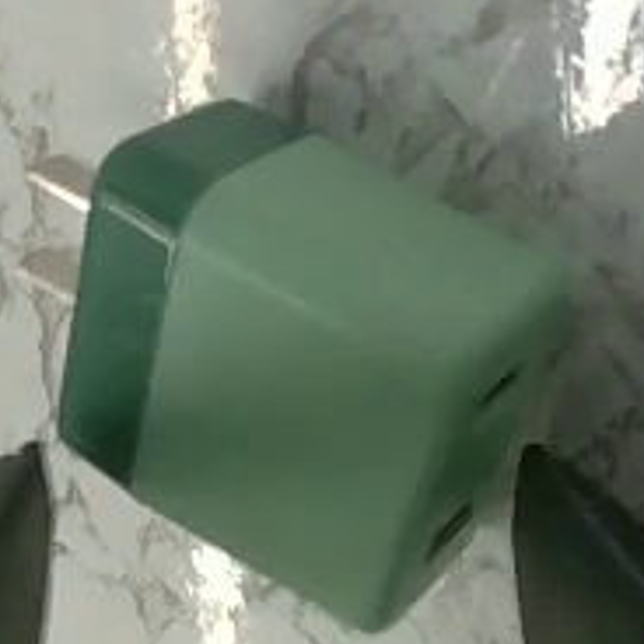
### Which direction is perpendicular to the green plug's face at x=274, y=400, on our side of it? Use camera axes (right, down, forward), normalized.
x=-0.48, y=0.36, z=-0.80

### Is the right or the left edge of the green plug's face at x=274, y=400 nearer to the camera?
right

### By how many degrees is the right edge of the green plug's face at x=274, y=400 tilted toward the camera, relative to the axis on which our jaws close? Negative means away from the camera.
30

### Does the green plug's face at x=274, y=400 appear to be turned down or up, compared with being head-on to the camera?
down

